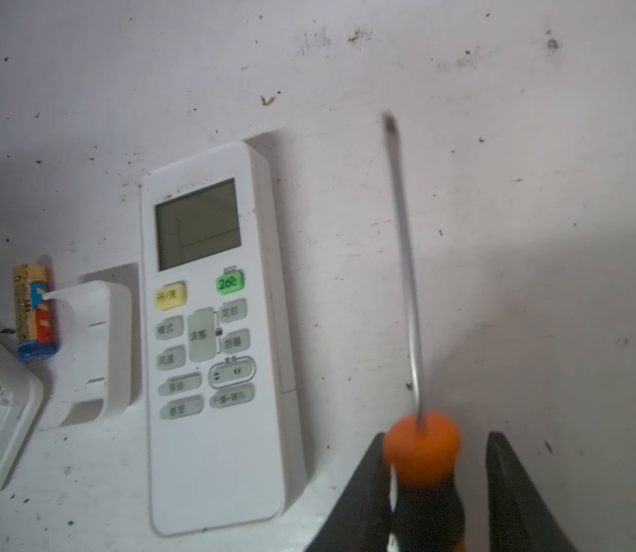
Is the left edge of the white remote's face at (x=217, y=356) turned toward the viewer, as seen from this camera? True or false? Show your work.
Normal (right, down, forward): x=-0.53, y=-0.14, z=-0.84
Result: False
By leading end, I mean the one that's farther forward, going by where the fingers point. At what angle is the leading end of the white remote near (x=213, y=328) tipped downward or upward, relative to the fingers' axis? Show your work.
Ends: upper (x=202, y=136); lower (x=225, y=539)
Axis, lower to upper (right, down, forward): x=-0.12, y=-0.96, z=0.24
Fingers: x=0.32, y=-0.46, z=0.83
Result: Upward by 52°
